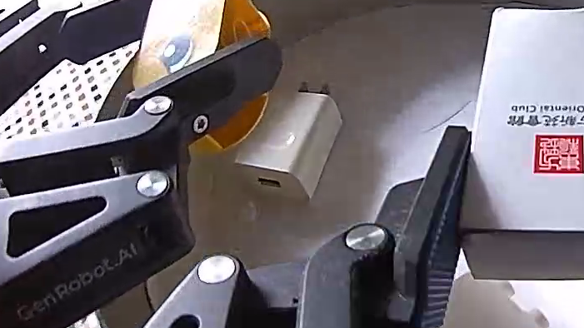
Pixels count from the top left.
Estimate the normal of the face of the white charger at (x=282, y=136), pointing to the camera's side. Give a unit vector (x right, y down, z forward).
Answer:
[-0.35, -0.63, -0.70]
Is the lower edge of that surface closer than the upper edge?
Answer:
yep
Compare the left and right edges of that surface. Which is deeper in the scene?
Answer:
the left edge
